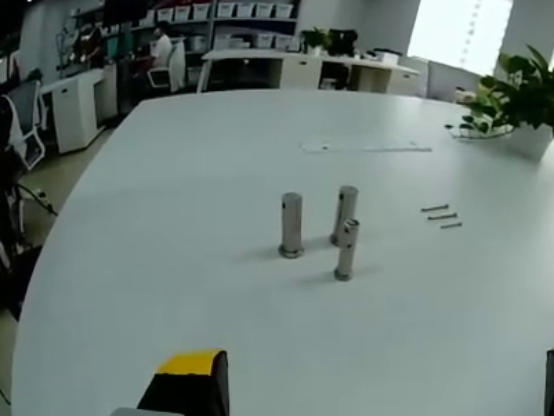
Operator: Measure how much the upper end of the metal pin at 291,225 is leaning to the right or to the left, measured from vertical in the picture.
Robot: 2° right
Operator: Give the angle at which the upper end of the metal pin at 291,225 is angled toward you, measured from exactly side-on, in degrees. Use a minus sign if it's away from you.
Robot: 37
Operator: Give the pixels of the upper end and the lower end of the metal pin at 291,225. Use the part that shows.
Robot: 292,192 and 291,257
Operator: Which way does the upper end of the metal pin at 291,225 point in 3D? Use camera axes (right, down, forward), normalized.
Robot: [0.00, -0.84, -0.54]
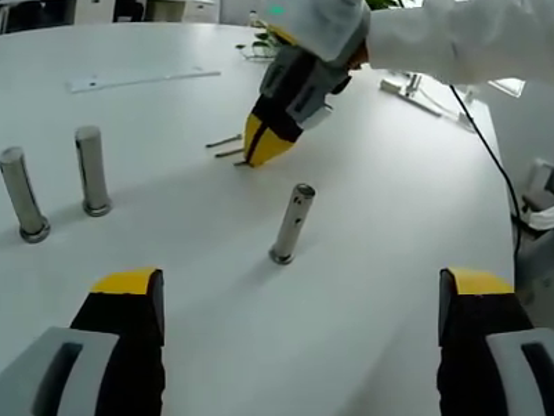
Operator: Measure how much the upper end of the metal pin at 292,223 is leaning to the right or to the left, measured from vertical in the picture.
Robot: 20° right
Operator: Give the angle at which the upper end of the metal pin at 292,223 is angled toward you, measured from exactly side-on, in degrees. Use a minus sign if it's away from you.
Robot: 42
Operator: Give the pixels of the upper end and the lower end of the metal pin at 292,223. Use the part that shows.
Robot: 307,184 and 277,262
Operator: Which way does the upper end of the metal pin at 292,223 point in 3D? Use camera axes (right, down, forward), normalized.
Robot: [0.23, -0.74, -0.63]
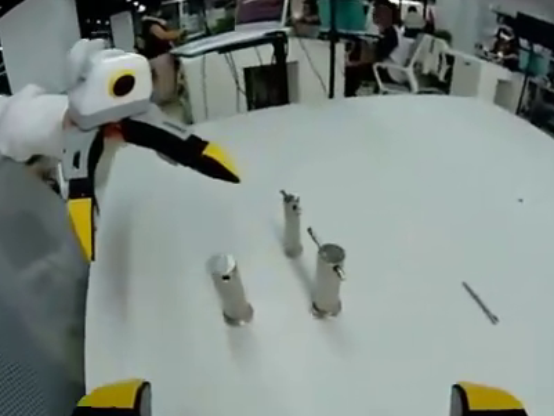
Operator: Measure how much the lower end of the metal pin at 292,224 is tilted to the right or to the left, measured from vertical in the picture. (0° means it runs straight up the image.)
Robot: 2° right
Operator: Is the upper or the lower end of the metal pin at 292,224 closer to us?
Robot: Upper
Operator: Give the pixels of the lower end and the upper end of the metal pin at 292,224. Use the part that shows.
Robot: 293,257 and 291,191
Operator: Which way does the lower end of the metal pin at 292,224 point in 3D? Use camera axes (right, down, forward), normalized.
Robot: [0.06, 0.78, 0.62]
